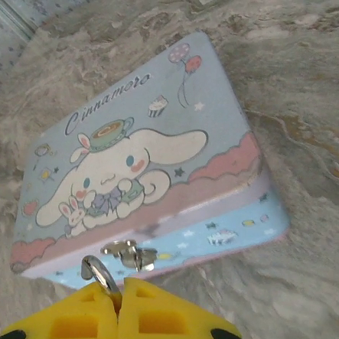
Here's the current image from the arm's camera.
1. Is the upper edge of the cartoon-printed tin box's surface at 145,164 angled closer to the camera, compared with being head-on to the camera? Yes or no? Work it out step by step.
Normal (right, down, forward): (-0.47, -0.48, -0.74)
Result: no
